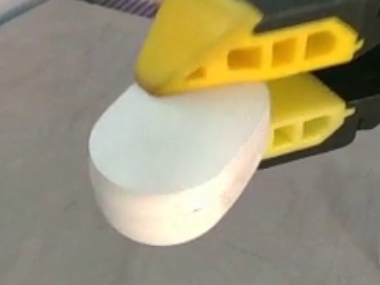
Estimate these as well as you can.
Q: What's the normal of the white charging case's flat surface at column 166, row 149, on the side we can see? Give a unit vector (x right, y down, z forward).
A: x=-0.02, y=-0.67, z=-0.75
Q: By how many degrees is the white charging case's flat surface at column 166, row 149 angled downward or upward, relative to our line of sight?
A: up by 41 deg
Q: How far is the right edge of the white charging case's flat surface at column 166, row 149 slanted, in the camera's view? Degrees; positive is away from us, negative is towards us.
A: -4
